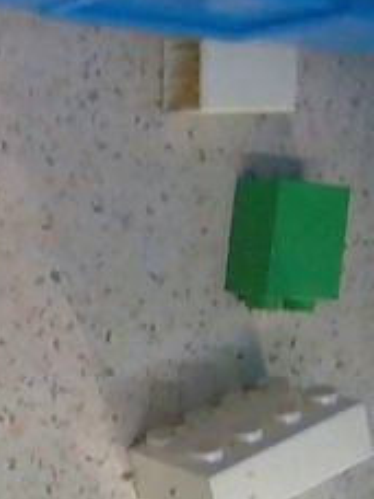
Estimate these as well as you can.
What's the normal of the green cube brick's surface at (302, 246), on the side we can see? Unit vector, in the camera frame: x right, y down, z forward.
(0.72, 0.06, -0.69)
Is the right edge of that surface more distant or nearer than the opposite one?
more distant
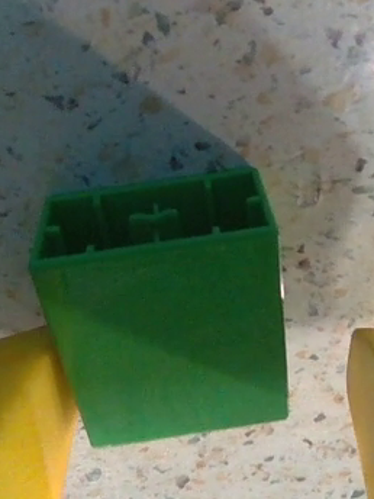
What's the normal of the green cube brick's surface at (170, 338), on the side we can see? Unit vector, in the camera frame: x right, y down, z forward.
(0.07, 0.59, -0.80)
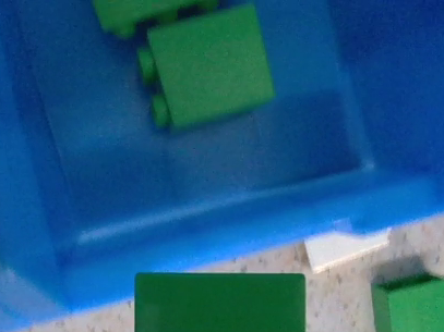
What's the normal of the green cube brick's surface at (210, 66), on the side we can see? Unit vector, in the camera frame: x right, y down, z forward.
(0.18, -0.02, -0.98)
